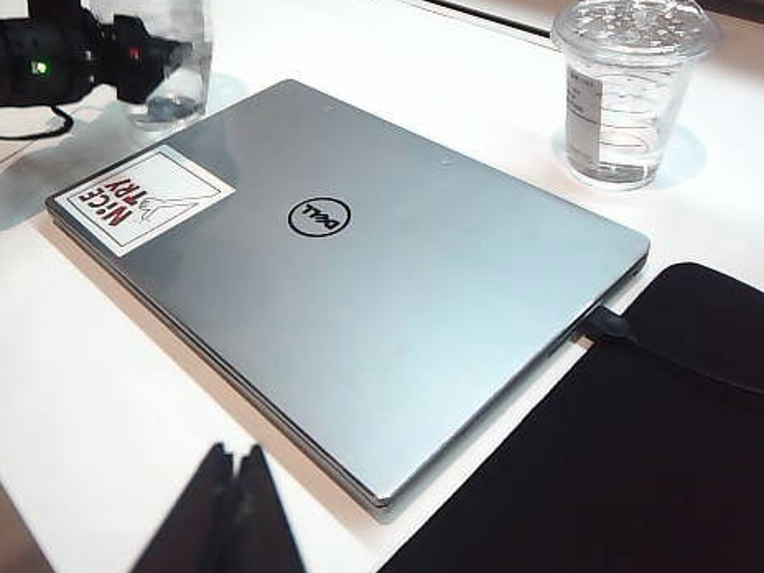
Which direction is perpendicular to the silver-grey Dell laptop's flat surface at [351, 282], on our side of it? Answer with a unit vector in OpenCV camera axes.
x=-0.02, y=-0.72, z=-0.69

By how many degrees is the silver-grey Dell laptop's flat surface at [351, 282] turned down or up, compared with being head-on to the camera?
up by 46 deg

